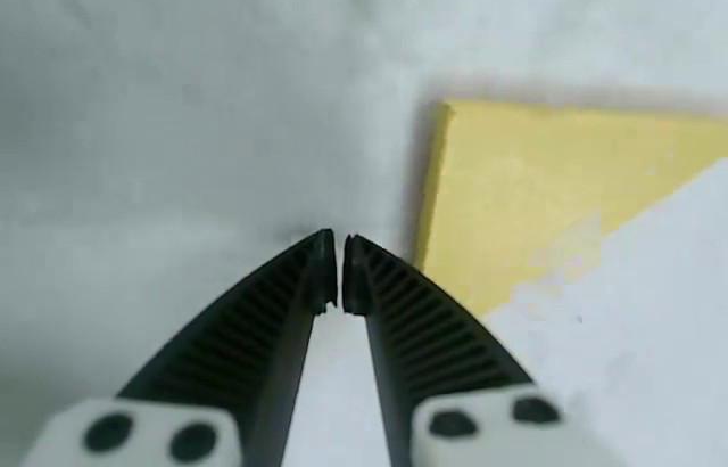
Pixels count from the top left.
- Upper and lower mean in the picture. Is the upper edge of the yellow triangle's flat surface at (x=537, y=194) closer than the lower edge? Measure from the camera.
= Yep.
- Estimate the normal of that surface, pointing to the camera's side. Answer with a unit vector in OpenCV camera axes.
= x=0.04, y=0.49, z=-0.87
